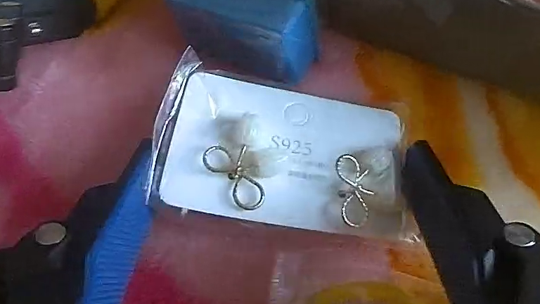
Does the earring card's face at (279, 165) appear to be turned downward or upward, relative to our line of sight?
Upward
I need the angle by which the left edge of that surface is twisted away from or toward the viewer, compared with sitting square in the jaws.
4 deg toward the viewer
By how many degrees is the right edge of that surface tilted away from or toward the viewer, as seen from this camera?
4 deg away from the viewer
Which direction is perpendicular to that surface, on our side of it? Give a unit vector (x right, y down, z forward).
[0.05, -0.29, -0.96]
